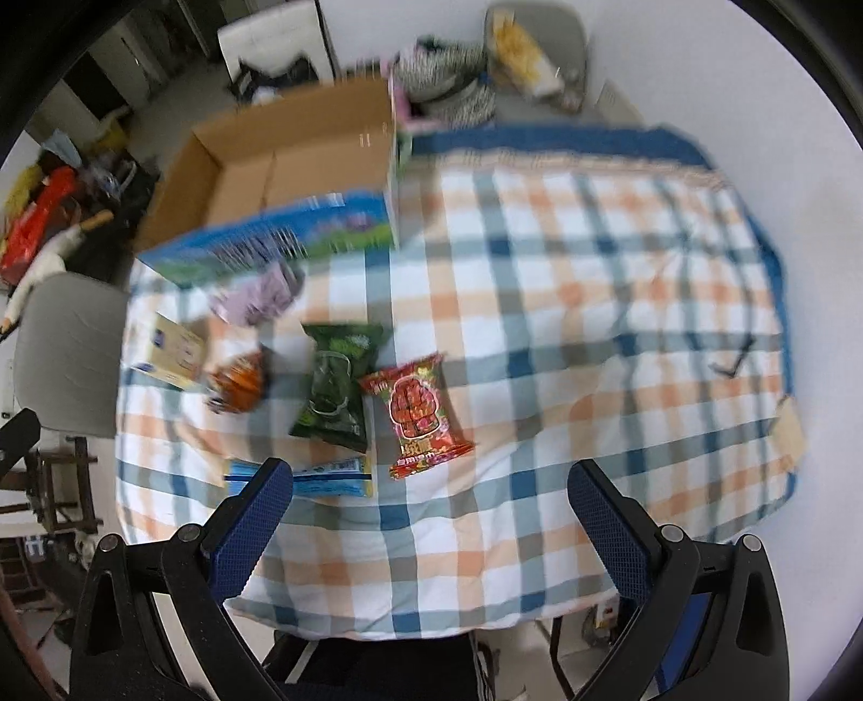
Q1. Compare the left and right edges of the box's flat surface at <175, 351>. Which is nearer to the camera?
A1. The left edge.

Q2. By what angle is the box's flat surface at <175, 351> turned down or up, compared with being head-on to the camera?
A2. Up by 9 deg.

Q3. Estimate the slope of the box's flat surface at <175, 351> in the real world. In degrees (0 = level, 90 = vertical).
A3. 79 deg.

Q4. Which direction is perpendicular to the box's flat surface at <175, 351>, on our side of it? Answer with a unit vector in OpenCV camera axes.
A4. (0.98, -0.11, -0.18)

